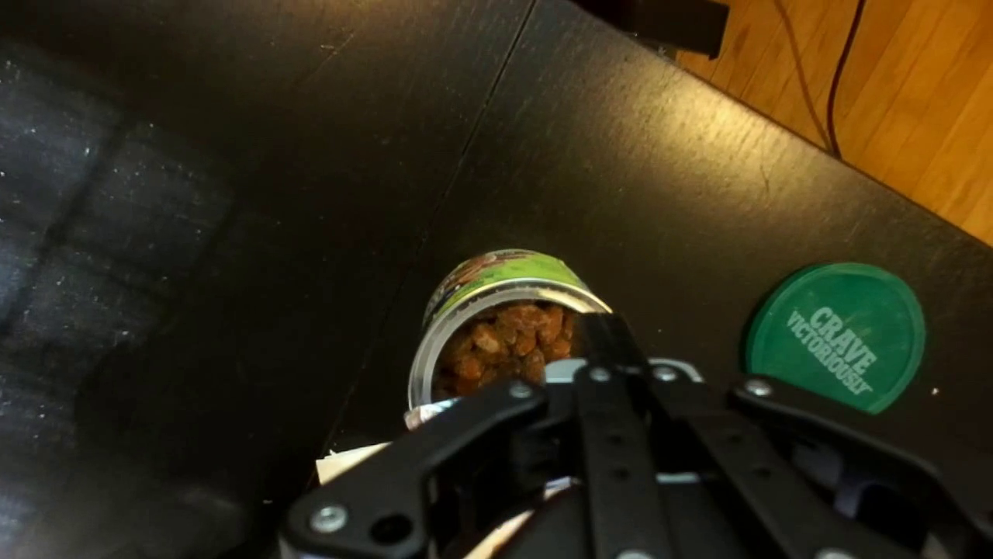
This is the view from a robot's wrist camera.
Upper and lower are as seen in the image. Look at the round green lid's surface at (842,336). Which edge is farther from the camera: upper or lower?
lower
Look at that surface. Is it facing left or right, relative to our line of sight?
right
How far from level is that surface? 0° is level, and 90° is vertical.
3 degrees
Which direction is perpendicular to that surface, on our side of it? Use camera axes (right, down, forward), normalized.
[0.09, 0.25, -0.96]
